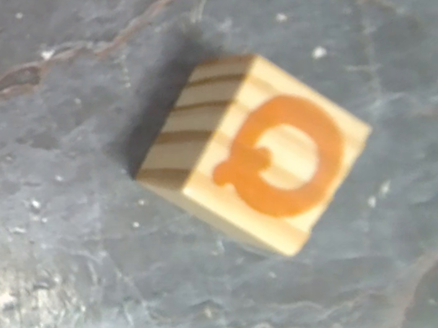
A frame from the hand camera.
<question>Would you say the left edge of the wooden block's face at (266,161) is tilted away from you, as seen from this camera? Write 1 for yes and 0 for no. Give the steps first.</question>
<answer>Normal (right, down, forward): x=0.69, y=0.13, z=-0.71
Result: 0</answer>
